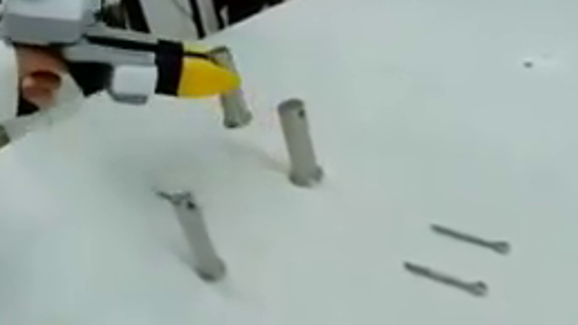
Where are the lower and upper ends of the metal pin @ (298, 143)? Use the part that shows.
(308, 186) and (288, 100)
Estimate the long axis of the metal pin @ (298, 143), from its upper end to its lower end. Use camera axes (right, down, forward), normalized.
(0.20, 0.82, 0.53)
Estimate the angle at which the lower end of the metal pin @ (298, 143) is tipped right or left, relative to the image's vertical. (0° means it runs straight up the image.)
13° right
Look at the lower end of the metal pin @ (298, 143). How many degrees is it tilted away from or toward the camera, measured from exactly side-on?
30° away from the camera
